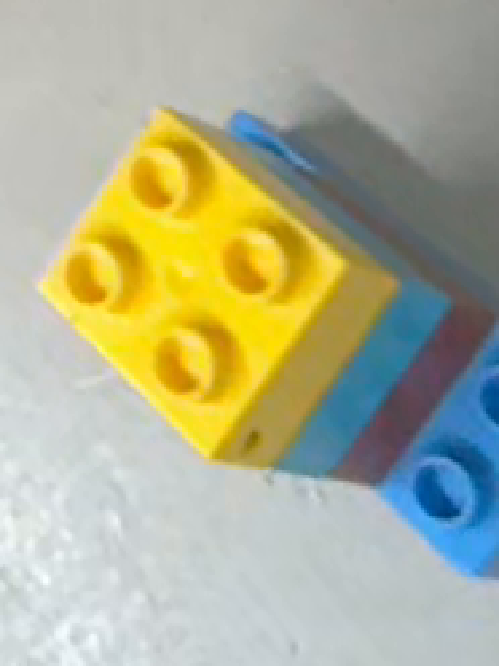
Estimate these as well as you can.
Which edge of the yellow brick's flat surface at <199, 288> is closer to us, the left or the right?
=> The right edge
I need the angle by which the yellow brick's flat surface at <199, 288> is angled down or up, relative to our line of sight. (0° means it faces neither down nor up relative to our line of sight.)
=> 4 degrees up
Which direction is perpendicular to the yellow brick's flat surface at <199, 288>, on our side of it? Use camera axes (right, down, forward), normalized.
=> [-0.32, -0.05, -0.95]
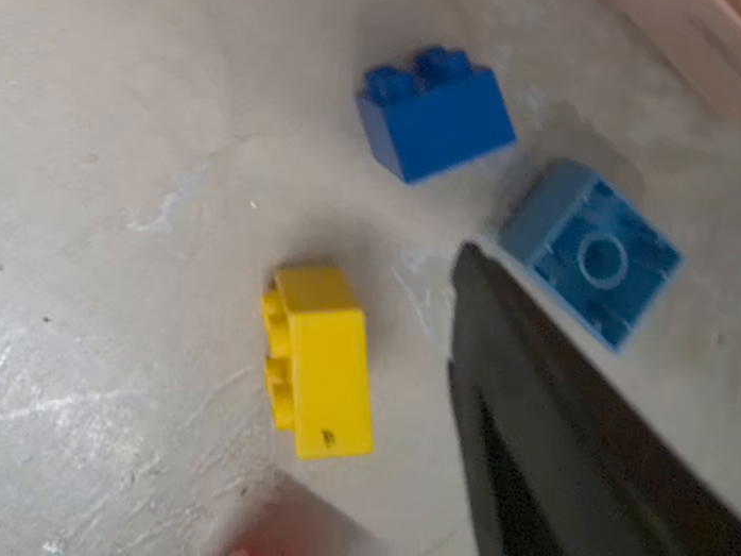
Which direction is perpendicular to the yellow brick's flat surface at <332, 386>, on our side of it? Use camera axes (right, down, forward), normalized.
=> [0.27, 0.27, -0.92]
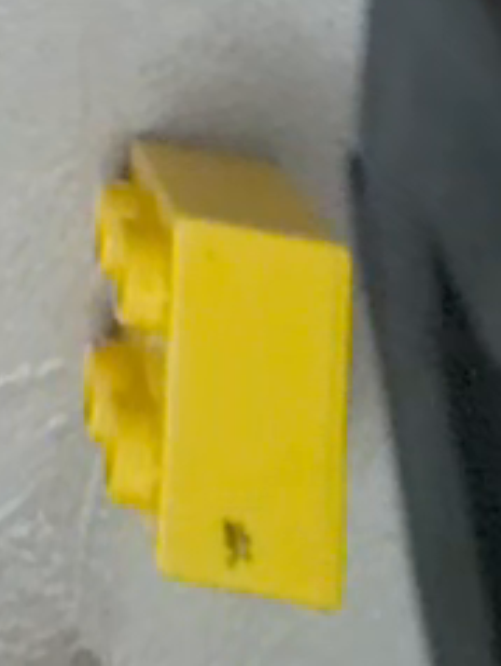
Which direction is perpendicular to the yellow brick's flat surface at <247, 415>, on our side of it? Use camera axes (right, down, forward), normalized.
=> [0.20, 0.25, -0.95]
